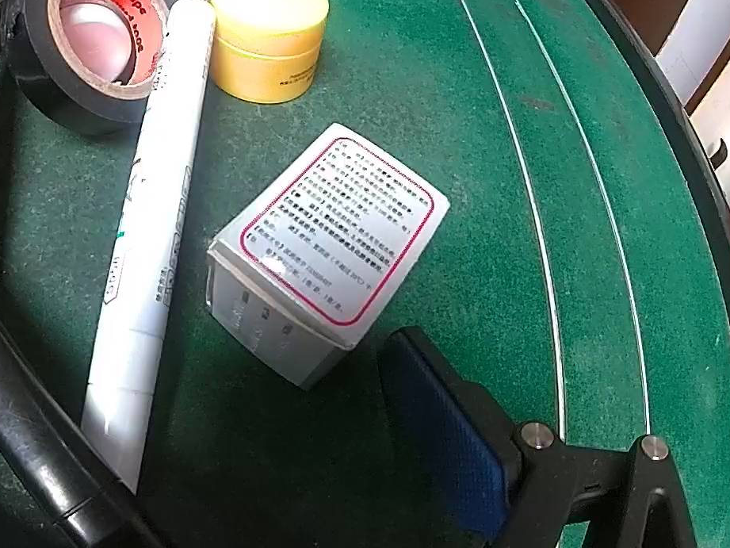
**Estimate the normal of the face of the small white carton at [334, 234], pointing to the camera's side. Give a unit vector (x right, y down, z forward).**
x=0.33, y=-0.43, z=-0.84

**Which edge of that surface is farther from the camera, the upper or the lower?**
Upper

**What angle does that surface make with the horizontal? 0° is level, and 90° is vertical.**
0 deg

